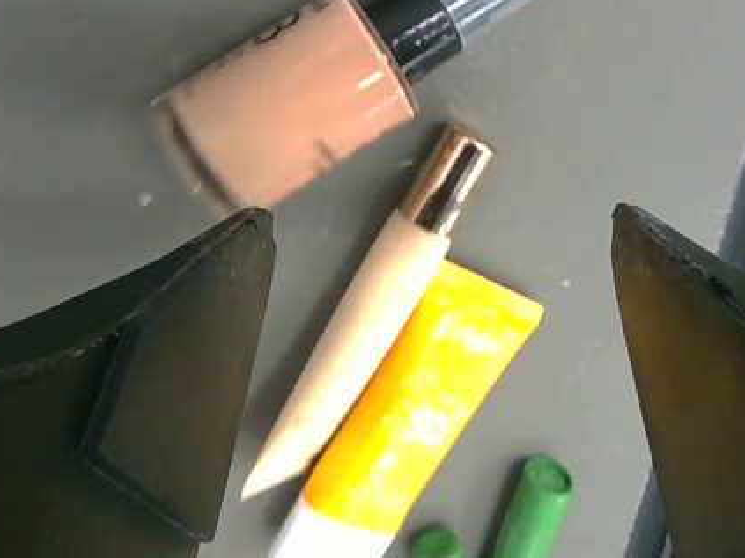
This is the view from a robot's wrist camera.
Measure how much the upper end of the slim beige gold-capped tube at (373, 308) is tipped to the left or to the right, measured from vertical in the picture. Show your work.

Ends: upper (473, 136); lower (258, 506)
Result: 30° to the right.

